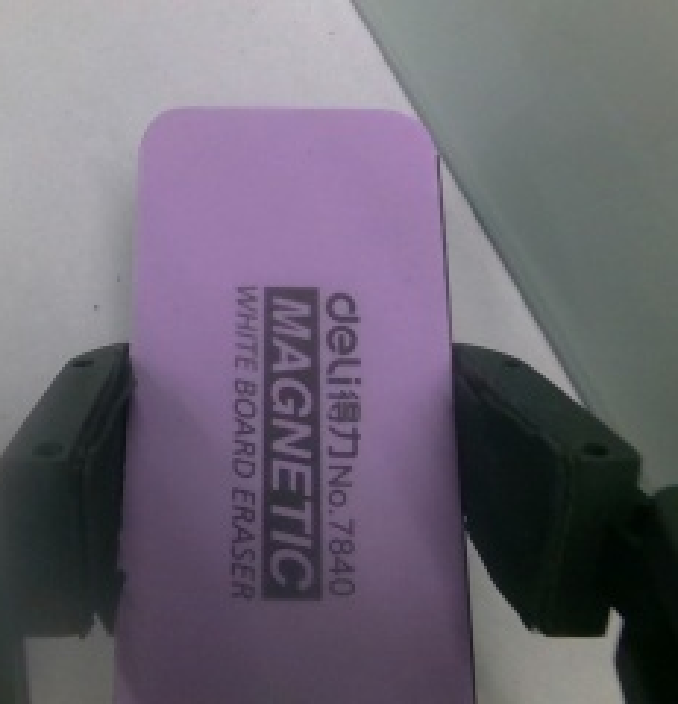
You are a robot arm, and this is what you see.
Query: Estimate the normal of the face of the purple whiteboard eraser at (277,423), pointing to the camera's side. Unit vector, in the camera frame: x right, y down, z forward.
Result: [0.15, -0.25, -0.96]
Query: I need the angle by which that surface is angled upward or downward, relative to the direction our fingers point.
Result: Upward by 32 degrees
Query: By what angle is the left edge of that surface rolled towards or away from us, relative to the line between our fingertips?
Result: Away from us by 1 degree
